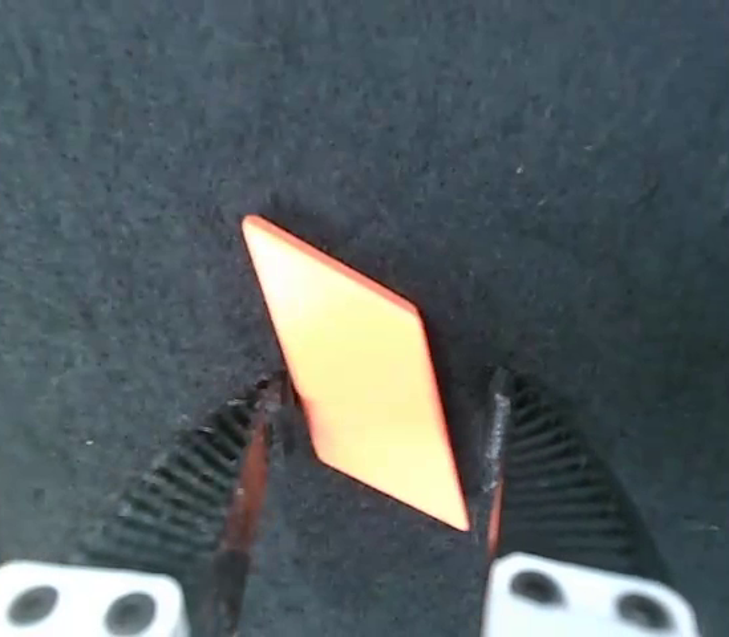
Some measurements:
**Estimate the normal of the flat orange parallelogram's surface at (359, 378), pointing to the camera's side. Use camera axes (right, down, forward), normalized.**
x=-0.03, y=0.42, z=-0.90

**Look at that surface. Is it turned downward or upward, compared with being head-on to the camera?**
down

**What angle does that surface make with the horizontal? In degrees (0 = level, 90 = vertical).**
5°

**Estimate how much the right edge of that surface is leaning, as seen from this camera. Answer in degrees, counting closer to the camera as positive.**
3

